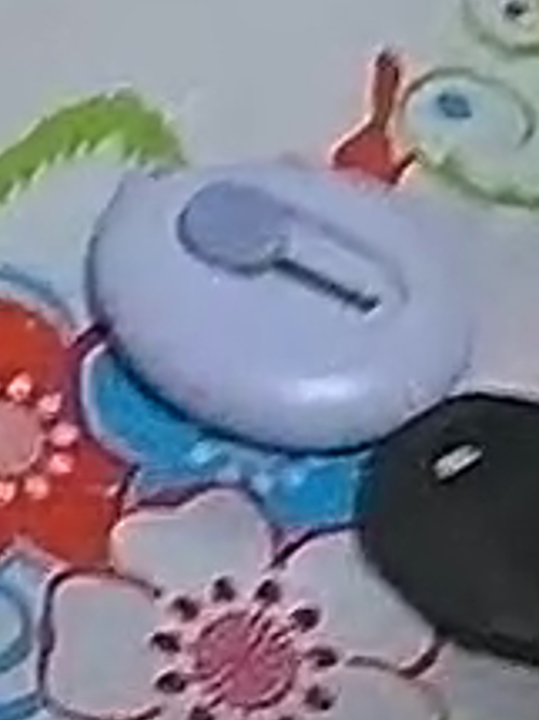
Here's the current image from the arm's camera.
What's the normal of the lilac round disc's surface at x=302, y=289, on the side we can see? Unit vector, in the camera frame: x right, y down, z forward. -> x=0.19, y=-0.58, z=-0.79
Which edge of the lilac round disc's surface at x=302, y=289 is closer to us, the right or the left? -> The left edge.
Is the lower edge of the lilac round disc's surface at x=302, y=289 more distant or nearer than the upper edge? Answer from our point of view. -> Nearer.
